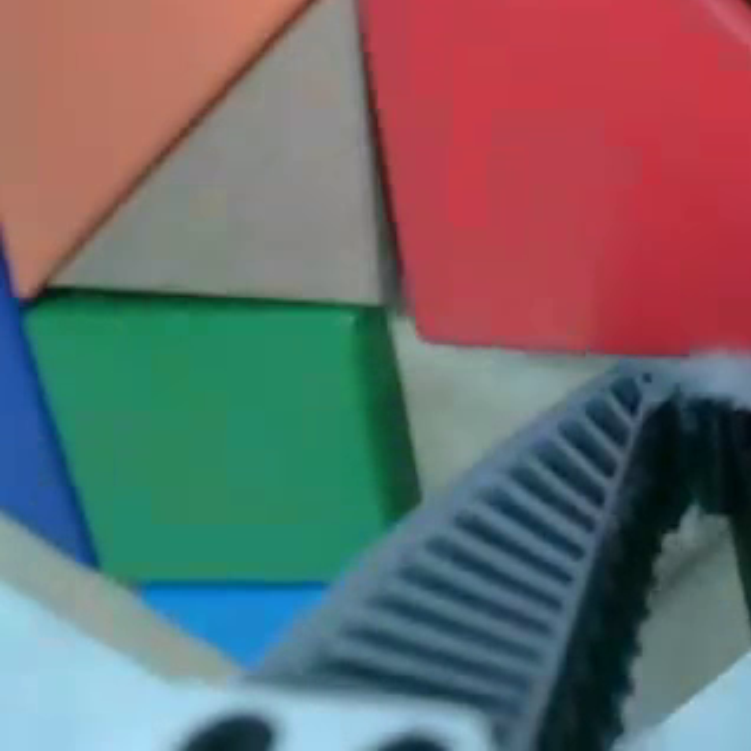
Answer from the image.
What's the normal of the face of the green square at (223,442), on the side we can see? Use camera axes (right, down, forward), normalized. (-0.36, 0.52, -0.77)
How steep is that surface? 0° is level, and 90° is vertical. 0 degrees
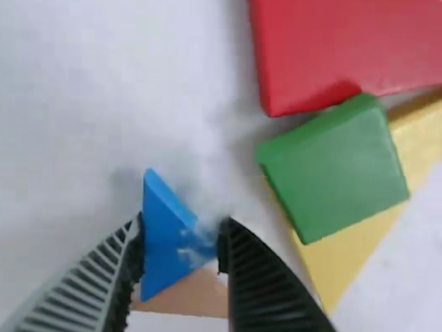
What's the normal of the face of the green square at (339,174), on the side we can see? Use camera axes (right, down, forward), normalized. (0.12, 0.46, -0.88)
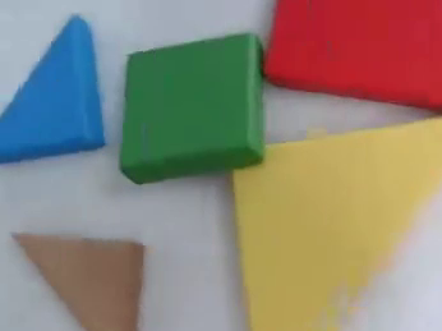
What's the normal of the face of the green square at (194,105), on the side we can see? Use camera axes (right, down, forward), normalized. (-0.46, -0.36, -0.81)
